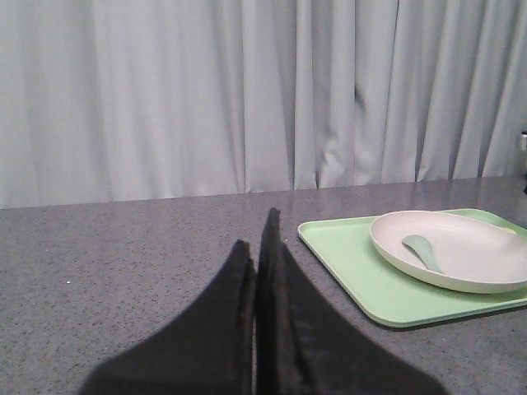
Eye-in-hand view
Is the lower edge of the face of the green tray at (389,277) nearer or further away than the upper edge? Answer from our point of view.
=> nearer
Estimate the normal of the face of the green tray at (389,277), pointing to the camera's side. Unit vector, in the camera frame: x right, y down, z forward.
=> x=0.02, y=-0.94, z=-0.35
